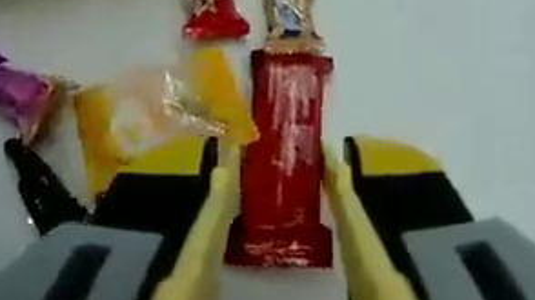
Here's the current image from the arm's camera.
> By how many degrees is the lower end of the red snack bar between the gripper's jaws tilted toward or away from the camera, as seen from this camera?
Toward by 11°
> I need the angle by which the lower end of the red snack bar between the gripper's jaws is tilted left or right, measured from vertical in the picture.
Left by 3°
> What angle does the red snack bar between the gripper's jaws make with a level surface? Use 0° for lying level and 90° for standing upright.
6°
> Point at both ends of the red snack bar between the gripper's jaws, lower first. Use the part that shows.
(279,268) and (289,52)
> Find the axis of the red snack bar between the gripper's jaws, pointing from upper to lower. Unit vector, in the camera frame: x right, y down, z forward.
x=-0.06, y=0.98, z=-0.20
